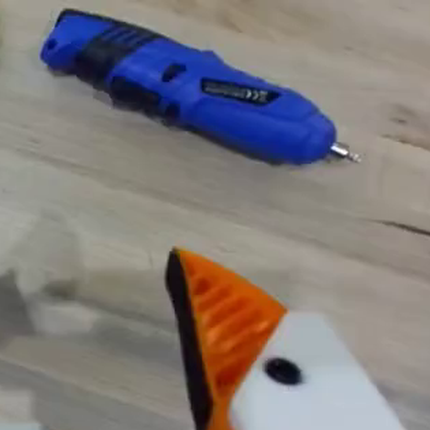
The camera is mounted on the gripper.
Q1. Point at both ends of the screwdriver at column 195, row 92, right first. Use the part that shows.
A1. column 358, row 162 and column 49, row 29

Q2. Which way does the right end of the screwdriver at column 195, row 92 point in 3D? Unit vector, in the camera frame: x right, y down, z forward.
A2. x=0.88, y=0.44, z=0.16

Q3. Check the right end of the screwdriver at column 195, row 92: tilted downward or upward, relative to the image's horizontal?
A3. down

